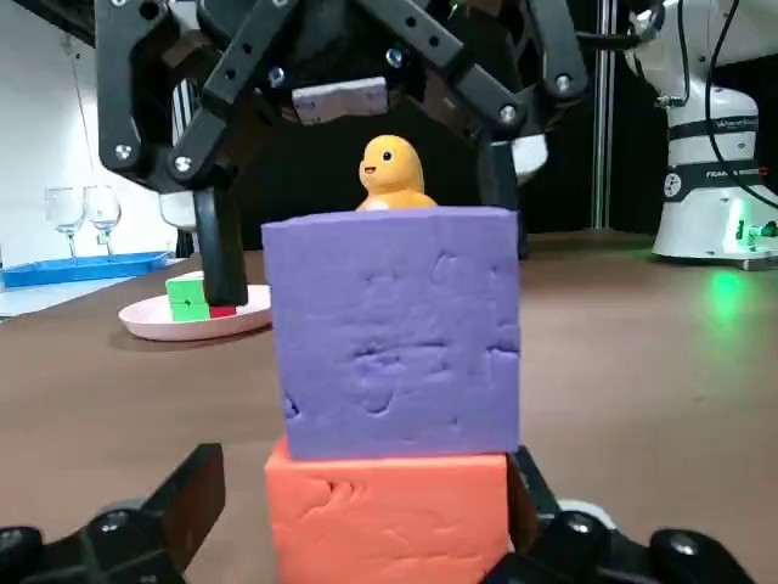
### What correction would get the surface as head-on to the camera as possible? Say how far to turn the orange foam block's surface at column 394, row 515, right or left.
Turn it 3° right.

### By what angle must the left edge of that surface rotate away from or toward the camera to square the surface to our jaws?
Turn it 2° toward the camera.

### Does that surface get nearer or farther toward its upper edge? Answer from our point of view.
Nearer.

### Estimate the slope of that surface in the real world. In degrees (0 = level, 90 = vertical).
84°.

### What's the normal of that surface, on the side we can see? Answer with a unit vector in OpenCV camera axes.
(-0.06, 0.09, -0.99)

